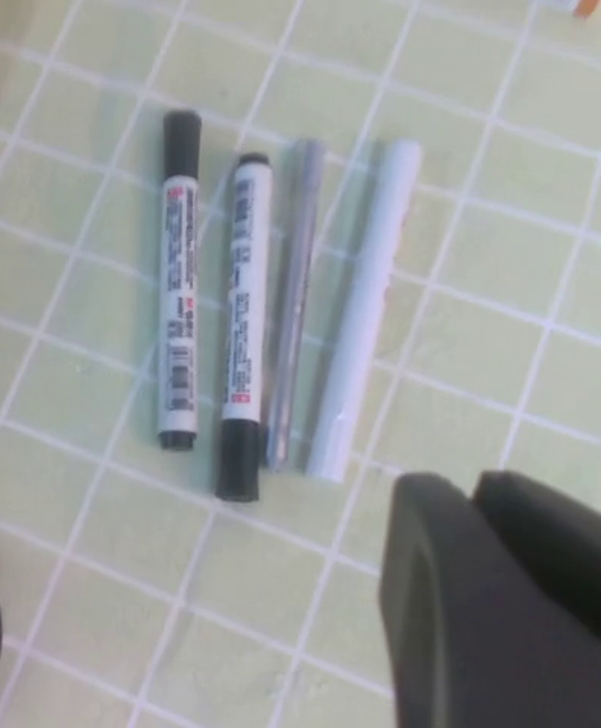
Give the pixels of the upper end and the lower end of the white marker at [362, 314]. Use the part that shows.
[405, 140] and [322, 479]
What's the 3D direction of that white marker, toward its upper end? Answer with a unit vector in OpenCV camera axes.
[0.23, -0.95, 0.23]
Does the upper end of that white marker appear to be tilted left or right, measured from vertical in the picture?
Right.
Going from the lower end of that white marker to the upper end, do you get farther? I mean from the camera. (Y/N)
Y
